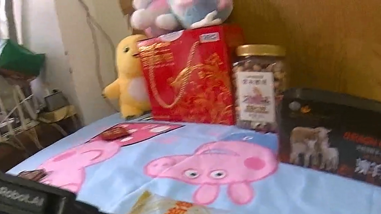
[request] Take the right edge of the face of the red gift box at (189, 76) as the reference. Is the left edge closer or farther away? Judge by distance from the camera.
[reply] farther away
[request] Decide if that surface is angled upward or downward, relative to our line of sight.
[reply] down
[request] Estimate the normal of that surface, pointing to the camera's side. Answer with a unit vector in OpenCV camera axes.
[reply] x=-0.54, y=0.25, z=-0.80
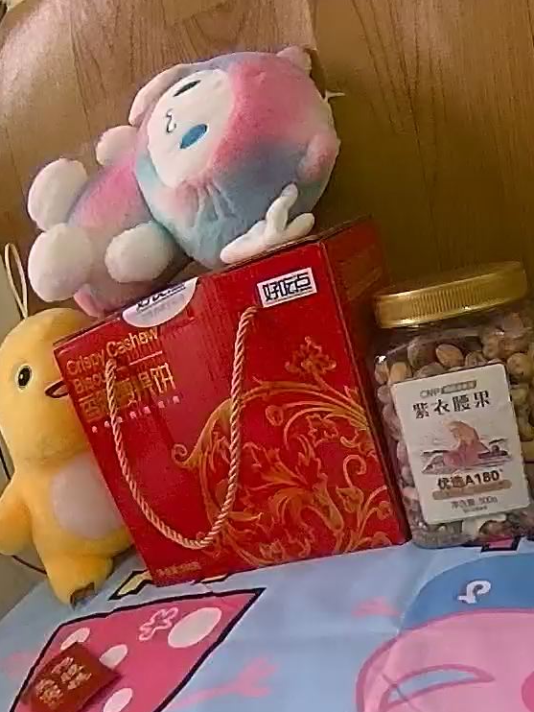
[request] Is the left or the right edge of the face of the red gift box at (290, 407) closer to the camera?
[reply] right
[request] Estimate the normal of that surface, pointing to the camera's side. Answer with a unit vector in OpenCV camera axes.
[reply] x=-0.38, y=0.31, z=-0.87
